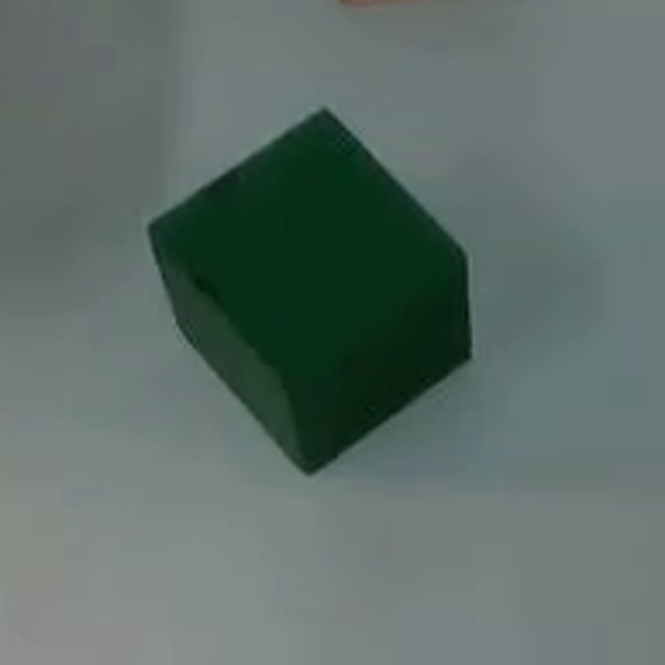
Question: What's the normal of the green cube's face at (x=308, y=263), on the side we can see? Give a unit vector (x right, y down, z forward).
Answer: x=-0.07, y=-0.47, z=-0.88

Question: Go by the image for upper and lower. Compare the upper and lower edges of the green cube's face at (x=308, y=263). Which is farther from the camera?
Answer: upper

